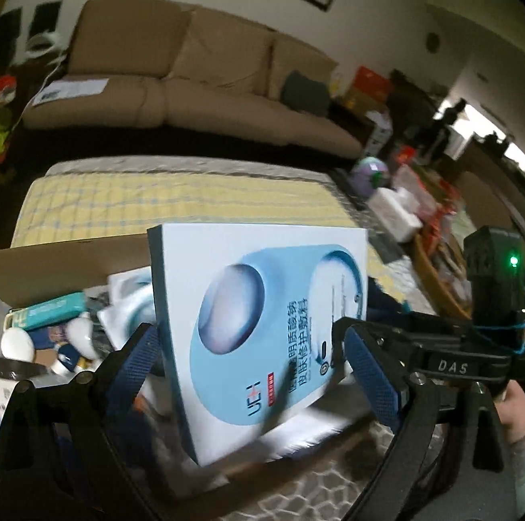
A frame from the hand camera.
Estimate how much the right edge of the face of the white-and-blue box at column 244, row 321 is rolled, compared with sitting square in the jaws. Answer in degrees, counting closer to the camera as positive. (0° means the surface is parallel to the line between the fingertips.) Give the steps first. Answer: Normal (right, down, forward): (0.67, -0.12, -0.74)
Line between the fingertips: (1.00, 0.01, 0.06)
Result: -38
